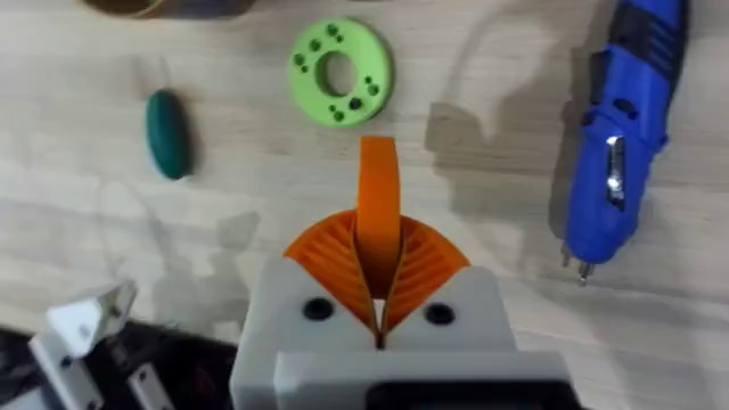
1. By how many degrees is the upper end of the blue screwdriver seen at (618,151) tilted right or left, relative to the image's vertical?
Right by 15 degrees.
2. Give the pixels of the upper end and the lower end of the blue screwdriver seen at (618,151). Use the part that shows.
(659,0) and (582,283)
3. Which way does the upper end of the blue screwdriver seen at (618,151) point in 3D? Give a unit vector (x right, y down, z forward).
[0.11, -0.95, -0.28]
